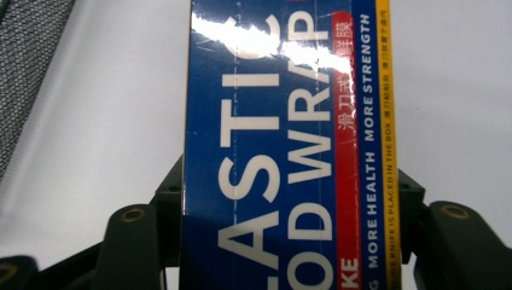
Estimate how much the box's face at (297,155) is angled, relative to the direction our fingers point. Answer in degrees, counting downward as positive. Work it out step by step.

Normal (right, down, forward): [-0.05, -0.09, -0.99]
Fingers: [-0.01, -0.31, 0.95]
Result: -23

